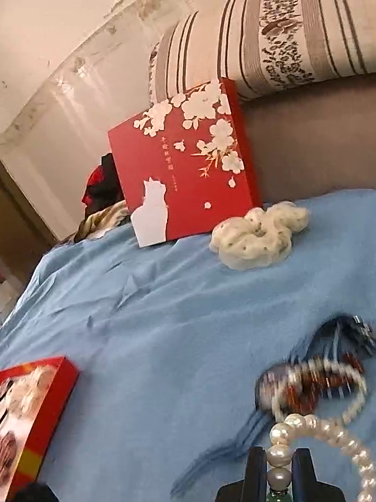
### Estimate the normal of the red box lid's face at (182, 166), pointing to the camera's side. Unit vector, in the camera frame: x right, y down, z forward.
(-0.53, 0.30, -0.79)

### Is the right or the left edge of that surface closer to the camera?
right

